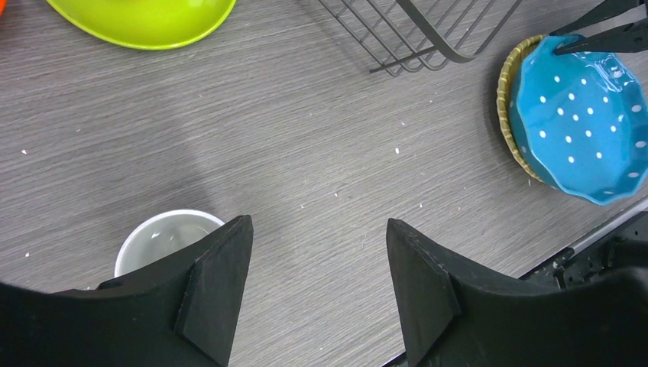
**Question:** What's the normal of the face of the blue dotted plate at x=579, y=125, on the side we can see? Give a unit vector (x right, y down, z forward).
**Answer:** x=0.30, y=-0.05, z=-0.95

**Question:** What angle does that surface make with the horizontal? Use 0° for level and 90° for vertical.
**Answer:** 2 degrees

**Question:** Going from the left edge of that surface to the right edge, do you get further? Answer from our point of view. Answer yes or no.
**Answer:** Yes

